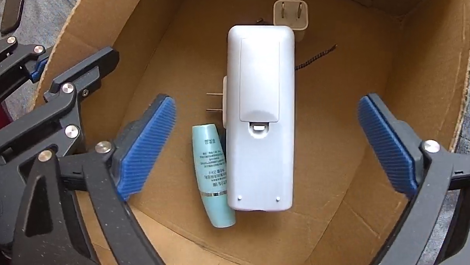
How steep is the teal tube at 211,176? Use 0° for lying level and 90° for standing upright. 7 degrees
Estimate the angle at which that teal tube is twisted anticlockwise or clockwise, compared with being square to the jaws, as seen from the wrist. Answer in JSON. {"direction": "anticlockwise", "degrees": 14}
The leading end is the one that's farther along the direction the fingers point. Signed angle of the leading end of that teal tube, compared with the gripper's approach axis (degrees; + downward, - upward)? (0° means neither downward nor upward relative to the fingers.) -48
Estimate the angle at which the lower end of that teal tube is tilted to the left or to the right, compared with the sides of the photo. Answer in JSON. {"direction": "right", "degrees": 10}
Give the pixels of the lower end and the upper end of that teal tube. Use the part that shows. 222,227 and 204,124
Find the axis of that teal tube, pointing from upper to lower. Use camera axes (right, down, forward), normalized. (0.14, 0.99, -0.07)
